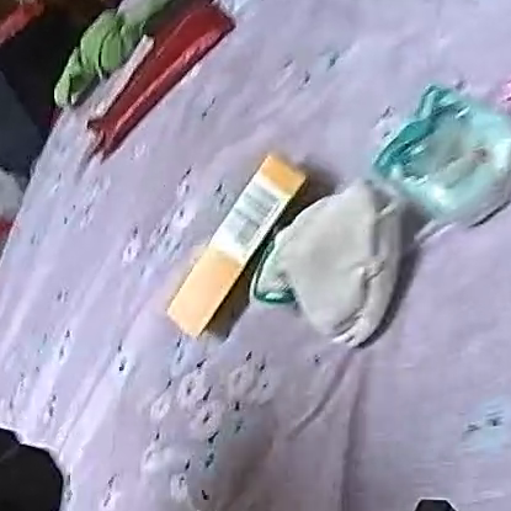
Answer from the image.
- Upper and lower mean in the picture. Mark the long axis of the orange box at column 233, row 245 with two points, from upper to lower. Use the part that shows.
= column 289, row 163 and column 180, row 330
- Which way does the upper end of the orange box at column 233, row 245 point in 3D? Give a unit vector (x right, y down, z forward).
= [0.56, -0.82, -0.12]
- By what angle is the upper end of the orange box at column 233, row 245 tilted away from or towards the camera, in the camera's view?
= 7° towards the camera
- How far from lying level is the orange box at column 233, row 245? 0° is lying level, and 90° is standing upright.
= 5°
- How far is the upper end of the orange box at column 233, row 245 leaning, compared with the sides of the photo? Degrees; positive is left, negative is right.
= -33
